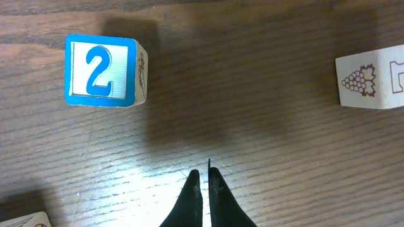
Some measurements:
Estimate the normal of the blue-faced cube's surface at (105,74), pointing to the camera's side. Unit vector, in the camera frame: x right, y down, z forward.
(0.08, 0.09, -0.99)

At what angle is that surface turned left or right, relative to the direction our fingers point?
right by 5°

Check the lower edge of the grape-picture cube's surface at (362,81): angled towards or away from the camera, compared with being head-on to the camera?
away

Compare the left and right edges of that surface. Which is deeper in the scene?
left

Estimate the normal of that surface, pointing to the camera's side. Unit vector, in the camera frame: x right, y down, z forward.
(-0.98, 0.18, -0.06)

